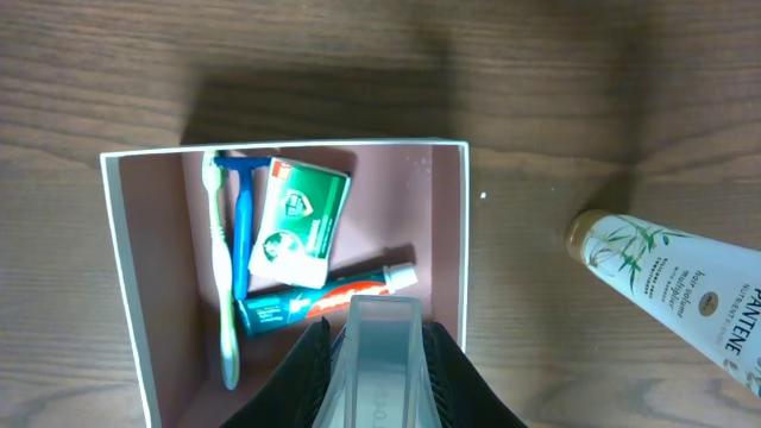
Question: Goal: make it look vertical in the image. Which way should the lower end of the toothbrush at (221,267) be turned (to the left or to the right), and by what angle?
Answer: turn it left by 6 degrees

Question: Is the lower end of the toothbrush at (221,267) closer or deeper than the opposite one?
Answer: deeper

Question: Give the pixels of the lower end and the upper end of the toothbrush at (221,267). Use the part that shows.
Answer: (234,389) and (209,151)

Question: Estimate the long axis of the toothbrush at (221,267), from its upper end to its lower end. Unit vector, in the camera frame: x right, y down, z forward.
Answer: (0.00, 0.97, 0.24)

